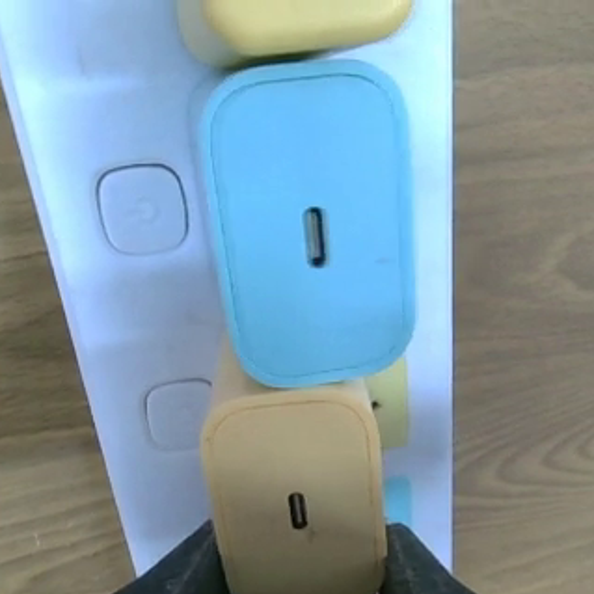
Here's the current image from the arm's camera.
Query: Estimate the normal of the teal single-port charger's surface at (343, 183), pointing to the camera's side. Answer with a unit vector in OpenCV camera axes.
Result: x=0.12, y=0.24, z=-0.96
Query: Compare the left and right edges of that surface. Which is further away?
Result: the right edge
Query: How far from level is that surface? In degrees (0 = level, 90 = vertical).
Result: 17°
